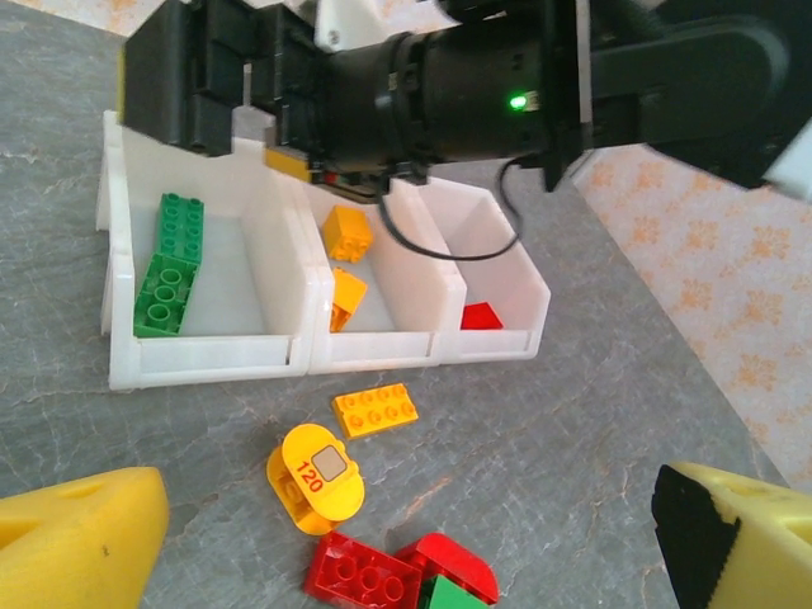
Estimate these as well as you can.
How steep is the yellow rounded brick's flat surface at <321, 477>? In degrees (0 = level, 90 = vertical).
1 deg
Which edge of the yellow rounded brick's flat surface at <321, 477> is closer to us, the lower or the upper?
Lower
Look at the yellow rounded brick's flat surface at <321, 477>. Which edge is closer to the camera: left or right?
Left
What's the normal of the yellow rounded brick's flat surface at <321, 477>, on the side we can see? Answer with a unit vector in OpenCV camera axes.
(0.47, -0.59, -0.65)
